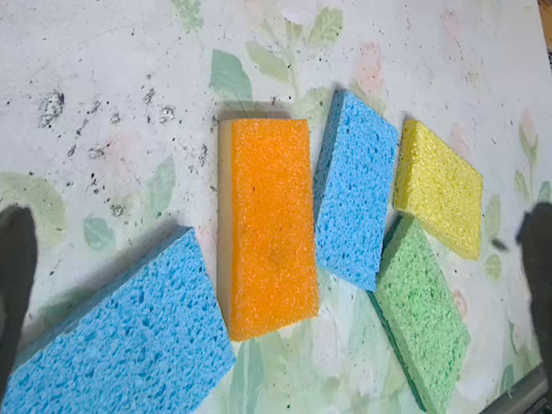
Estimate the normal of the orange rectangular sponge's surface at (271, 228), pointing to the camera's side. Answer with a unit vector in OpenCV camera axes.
x=0.66, y=0.06, z=-0.75
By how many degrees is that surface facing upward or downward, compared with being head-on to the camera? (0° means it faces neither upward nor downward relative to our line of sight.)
6° down
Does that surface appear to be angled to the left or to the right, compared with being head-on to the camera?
Right
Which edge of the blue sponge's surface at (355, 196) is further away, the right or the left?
Right
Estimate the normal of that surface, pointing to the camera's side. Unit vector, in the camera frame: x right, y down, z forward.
x=0.66, y=0.06, z=-0.75
